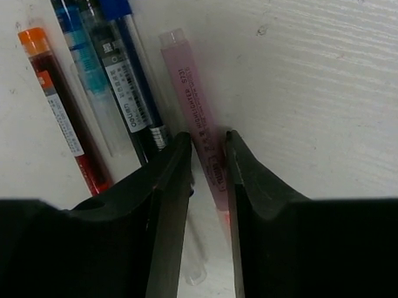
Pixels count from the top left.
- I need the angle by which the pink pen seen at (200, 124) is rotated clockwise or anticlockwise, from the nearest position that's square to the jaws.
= anticlockwise by 18°
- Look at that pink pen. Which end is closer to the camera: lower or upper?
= the upper end
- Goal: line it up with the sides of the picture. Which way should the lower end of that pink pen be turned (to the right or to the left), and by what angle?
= turn it to the left by 17°
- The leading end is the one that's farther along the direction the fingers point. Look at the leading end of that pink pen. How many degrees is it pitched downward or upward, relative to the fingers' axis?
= upward by 55°
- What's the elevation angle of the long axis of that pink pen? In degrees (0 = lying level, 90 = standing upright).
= 1°
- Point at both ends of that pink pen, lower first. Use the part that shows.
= (230, 221) and (171, 31)
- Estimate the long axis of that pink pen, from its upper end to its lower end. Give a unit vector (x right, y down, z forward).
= x=0.29, y=0.88, z=0.37
